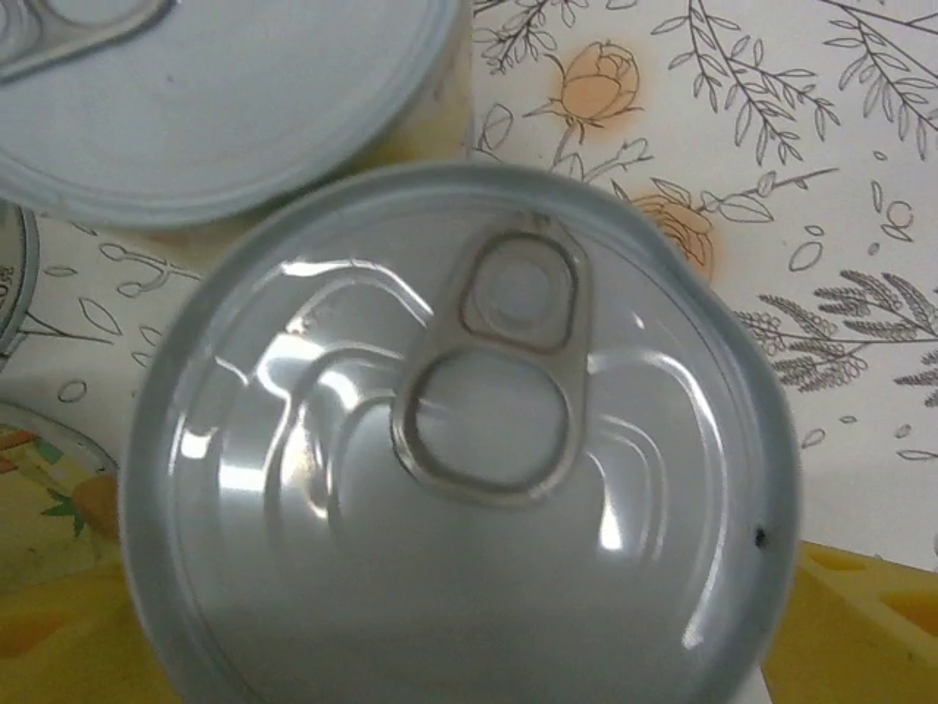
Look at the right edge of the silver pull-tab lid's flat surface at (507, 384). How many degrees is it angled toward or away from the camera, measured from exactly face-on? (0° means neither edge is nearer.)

away by 5°

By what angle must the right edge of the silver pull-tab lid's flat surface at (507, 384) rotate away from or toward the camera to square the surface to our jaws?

turn it toward the camera by 1°

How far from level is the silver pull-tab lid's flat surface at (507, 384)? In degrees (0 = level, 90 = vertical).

7°

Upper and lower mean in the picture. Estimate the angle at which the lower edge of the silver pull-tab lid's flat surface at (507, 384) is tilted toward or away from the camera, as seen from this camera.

toward by 5°

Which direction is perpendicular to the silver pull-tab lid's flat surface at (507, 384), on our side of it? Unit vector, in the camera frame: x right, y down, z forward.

x=0.02, y=-0.15, z=-0.99

